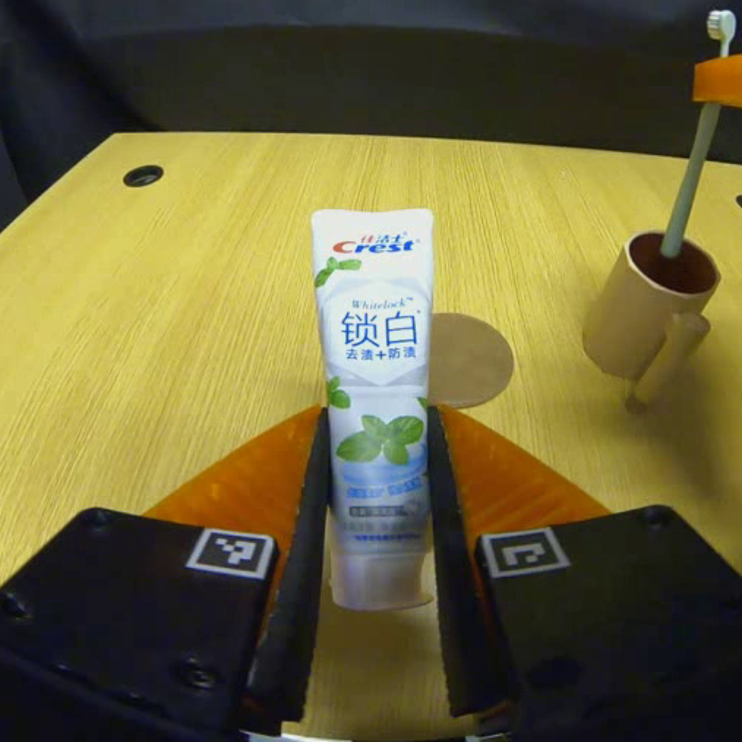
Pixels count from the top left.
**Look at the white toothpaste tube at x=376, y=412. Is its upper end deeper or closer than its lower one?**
closer

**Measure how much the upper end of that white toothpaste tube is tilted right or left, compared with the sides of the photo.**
1 degree left

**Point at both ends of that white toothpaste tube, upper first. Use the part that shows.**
x=372, y=209 and x=382, y=609

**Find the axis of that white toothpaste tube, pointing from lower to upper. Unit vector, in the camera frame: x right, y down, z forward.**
[-0.01, -0.99, -0.15]

